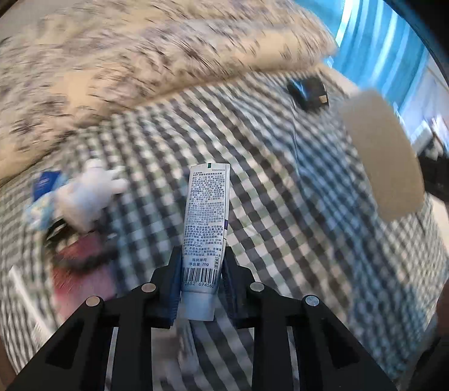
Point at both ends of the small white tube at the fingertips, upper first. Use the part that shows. (x=211, y=162) and (x=195, y=320)
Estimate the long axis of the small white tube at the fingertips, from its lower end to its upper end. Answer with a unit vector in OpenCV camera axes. x=0.05, y=-0.91, z=0.40
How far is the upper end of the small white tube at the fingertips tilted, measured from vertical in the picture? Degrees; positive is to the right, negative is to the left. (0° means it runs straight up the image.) 6
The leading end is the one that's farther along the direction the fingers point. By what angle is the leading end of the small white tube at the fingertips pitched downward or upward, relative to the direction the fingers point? 55 degrees up.
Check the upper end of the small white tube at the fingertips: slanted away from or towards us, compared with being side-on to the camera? Away.
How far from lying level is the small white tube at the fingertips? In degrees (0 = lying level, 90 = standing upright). 4 degrees.
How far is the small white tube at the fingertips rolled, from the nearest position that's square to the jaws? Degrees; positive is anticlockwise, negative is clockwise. -7
